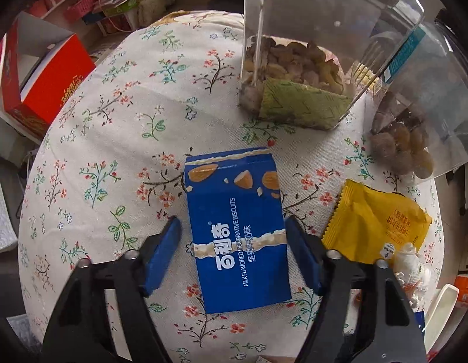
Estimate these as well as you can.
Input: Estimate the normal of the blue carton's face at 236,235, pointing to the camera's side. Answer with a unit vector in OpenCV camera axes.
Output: [-0.01, -0.14, -0.99]
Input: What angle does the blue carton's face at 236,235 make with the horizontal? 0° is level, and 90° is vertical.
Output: 5 deg
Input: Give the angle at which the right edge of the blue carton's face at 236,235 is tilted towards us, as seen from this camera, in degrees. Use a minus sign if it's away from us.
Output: 0
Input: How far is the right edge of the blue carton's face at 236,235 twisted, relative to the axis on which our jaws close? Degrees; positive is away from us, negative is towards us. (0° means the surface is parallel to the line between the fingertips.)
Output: -1
